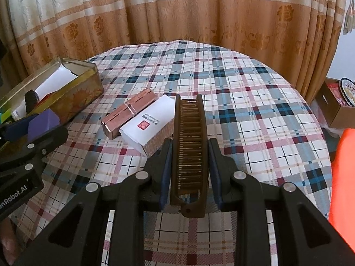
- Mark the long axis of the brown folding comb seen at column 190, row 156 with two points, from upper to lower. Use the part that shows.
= column 190, row 94 and column 191, row 217
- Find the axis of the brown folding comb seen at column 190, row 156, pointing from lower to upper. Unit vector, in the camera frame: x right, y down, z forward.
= (0.04, -0.86, 0.52)
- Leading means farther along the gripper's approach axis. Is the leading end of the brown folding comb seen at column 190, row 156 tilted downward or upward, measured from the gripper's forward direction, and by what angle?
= Upward by 33°.
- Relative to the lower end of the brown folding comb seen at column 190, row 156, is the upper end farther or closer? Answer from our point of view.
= Farther.
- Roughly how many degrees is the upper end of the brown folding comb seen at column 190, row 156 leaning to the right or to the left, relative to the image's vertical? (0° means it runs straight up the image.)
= 0°.
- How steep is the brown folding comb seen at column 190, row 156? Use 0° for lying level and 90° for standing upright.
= 9°.
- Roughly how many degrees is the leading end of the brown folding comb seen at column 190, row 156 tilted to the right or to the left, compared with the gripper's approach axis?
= 0°.
